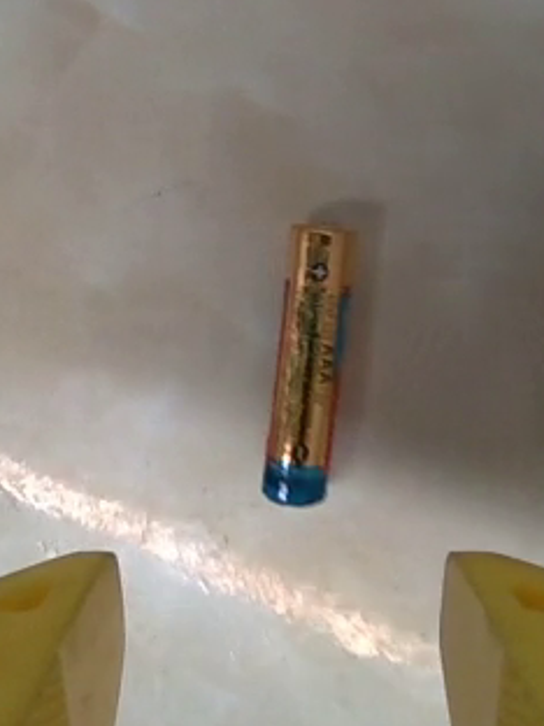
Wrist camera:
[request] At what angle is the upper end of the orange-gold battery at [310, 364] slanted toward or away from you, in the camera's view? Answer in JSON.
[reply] {"direction": "toward", "degrees": 10}
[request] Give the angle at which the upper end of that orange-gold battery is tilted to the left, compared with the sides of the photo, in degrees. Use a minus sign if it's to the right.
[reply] -6
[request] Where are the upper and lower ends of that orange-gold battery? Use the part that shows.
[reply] [325, 225] and [294, 507]
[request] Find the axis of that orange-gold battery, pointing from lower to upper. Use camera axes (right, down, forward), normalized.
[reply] [0.11, -0.98, -0.17]
